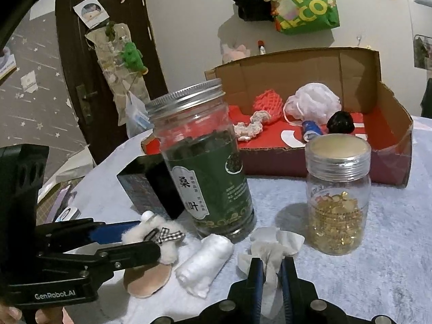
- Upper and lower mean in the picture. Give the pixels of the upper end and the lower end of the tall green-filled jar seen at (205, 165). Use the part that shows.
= (180, 88) and (236, 241)
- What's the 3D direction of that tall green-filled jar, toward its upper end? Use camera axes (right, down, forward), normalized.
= (-0.31, -0.89, -0.33)
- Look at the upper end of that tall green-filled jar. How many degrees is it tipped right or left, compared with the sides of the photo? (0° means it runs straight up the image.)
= left by 20°
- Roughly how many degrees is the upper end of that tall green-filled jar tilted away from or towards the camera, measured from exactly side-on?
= towards the camera by 22°
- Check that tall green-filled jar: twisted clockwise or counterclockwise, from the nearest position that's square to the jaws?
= counterclockwise
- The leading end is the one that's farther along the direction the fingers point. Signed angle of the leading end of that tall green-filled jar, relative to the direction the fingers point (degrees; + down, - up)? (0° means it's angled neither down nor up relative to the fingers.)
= 68
